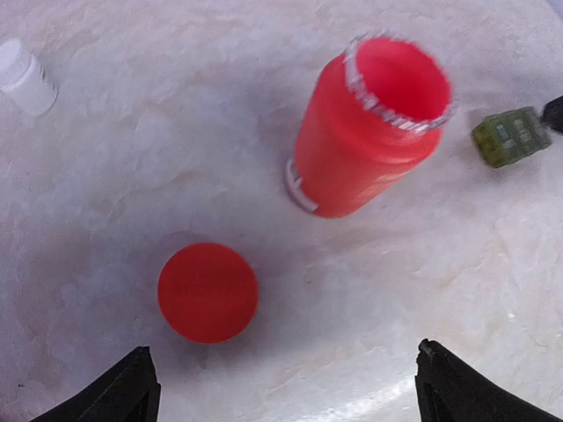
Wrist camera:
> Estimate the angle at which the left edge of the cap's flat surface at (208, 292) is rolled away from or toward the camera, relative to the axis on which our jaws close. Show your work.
Normal (right, down, forward): x=0.15, y=-0.23, z=-0.96
Line between the fingertips: x=1.00, y=-0.02, z=-0.01
Result: toward by 9°
